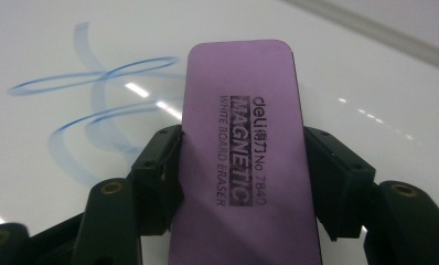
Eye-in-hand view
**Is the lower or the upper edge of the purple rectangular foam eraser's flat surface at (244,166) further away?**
Upper.

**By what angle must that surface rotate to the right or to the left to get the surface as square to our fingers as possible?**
Turn it right by 8°.

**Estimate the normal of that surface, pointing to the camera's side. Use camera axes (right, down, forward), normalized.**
[-0.09, -0.34, -0.94]

